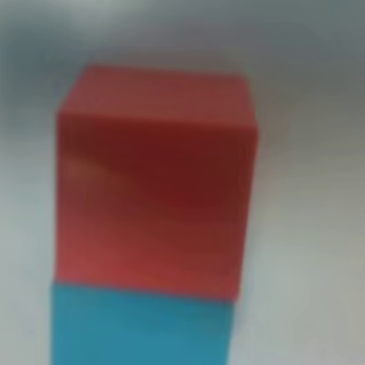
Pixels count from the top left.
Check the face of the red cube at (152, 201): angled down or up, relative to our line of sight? Down.
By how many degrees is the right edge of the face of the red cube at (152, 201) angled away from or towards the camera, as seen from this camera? 3 deg towards.
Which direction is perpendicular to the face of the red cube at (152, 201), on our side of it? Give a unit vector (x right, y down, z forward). x=0.00, y=0.40, z=-0.92
